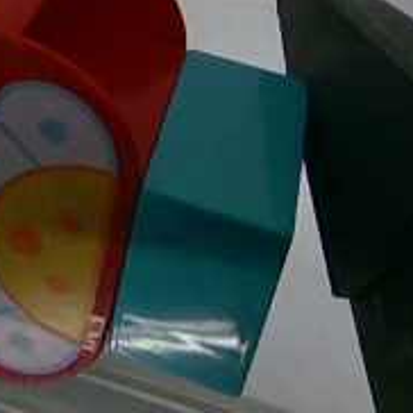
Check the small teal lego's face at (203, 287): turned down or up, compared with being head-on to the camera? Down
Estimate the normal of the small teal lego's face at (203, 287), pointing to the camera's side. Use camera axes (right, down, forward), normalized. [-0.15, 0.65, -0.75]
